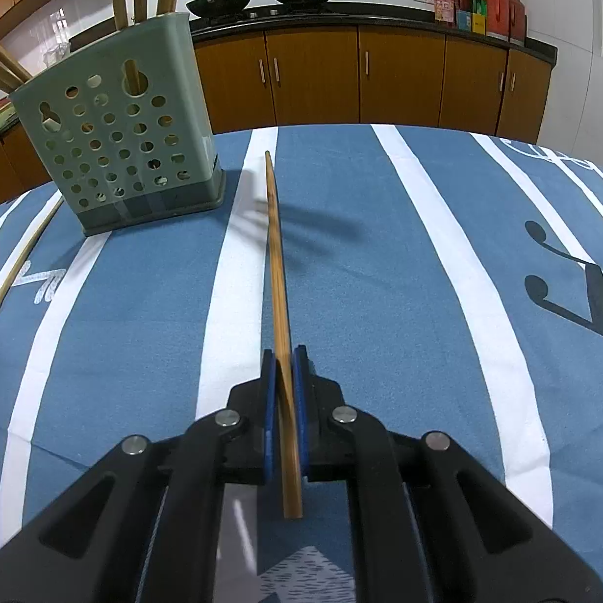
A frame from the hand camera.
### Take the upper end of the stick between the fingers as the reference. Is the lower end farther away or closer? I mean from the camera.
closer

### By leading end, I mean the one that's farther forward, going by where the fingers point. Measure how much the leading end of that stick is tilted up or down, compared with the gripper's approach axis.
33° up

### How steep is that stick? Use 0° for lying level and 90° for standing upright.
2°

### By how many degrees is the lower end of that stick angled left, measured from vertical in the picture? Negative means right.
-4

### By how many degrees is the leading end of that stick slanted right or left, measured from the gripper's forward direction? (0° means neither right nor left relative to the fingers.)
4° left

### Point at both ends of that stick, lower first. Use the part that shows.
[294, 518] and [270, 151]

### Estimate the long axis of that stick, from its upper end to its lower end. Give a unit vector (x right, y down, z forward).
(0.10, 0.78, -0.62)

